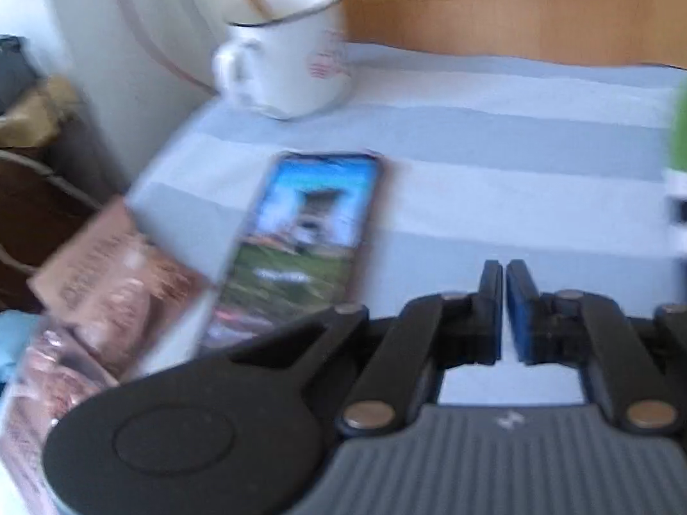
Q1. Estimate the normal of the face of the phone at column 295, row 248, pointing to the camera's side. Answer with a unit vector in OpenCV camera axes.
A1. [-0.30, -0.61, -0.73]

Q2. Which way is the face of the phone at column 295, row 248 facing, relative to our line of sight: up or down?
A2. up

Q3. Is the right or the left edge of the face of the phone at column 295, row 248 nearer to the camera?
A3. right

